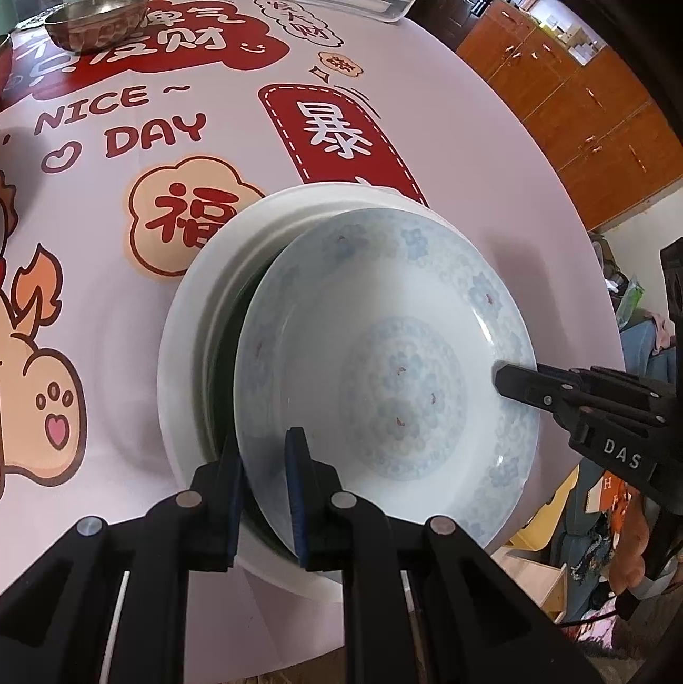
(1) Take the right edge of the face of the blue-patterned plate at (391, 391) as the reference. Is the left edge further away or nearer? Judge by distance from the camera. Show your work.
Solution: Normal (right, down, forward): (0.45, -0.17, -0.88)
Result: Nearer
